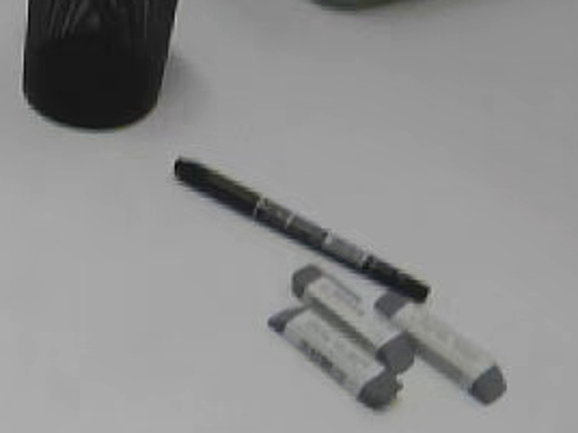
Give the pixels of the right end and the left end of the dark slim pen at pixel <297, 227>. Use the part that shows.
<427, 295> and <175, 163>
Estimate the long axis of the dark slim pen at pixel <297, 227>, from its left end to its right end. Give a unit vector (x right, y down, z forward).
(0.85, 0.48, -0.20)
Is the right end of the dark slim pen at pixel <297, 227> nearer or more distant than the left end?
nearer
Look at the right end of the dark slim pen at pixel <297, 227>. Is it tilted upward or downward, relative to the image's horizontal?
down
